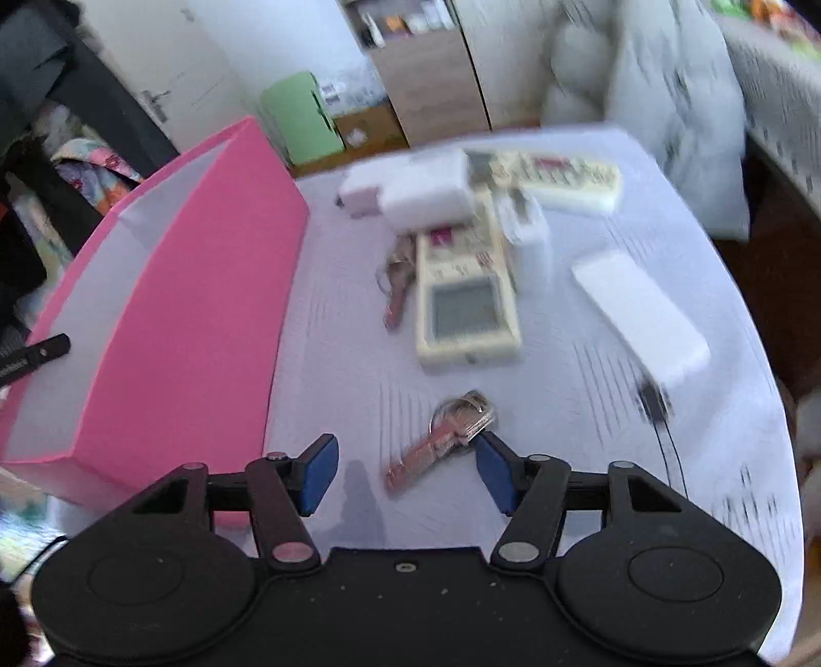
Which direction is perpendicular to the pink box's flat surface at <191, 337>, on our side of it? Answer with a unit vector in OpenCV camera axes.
(0.95, -0.21, -0.22)
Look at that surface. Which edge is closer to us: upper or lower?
lower
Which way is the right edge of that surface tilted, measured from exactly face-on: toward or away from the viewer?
away
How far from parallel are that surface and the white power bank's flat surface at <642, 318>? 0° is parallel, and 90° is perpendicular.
87 degrees
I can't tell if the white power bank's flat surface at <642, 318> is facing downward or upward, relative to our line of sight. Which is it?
up
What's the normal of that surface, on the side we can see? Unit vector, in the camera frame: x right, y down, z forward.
(-0.36, -0.57, -0.74)
